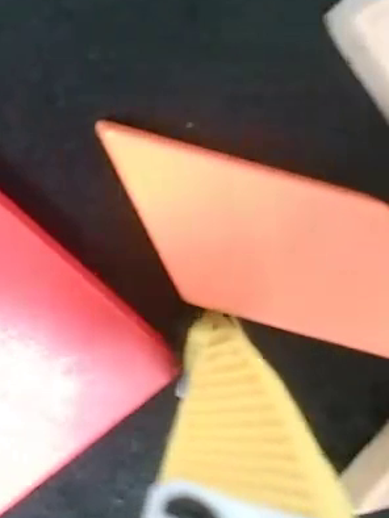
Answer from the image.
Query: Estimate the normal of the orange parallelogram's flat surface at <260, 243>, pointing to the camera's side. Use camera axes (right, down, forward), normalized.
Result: [0.12, 0.51, -0.85]
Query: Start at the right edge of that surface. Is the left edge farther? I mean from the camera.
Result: No
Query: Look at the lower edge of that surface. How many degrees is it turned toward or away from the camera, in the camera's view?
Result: Away by 30°
